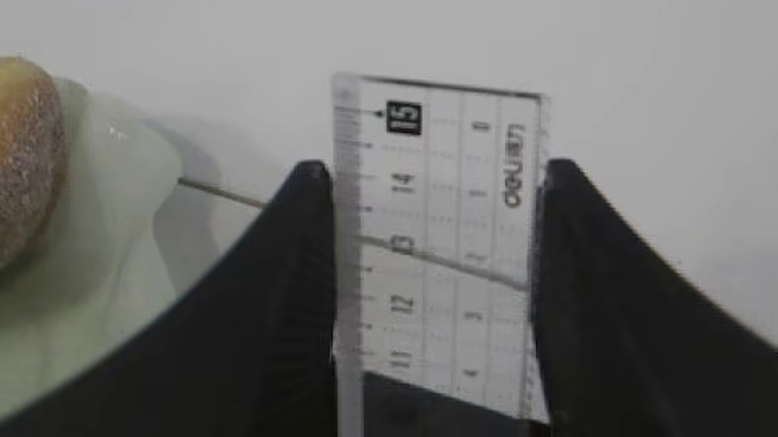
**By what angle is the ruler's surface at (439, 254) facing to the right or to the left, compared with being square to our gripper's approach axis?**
11 degrees left.

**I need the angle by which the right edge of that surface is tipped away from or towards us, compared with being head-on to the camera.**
12 degrees towards.

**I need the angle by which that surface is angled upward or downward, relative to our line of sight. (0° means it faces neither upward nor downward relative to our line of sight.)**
39 degrees down.

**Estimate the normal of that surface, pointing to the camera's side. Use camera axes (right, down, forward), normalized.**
[-0.21, 0.58, -0.78]

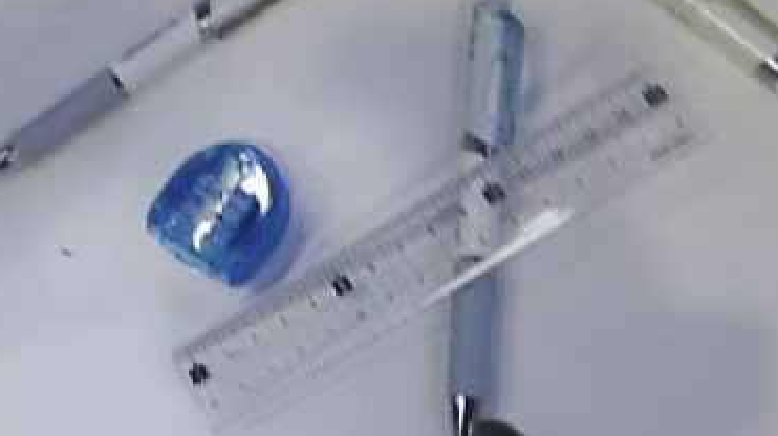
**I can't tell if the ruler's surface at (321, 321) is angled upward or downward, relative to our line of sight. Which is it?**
Up.

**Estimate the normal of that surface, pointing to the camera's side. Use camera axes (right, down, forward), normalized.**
[-0.14, -0.33, -0.93]

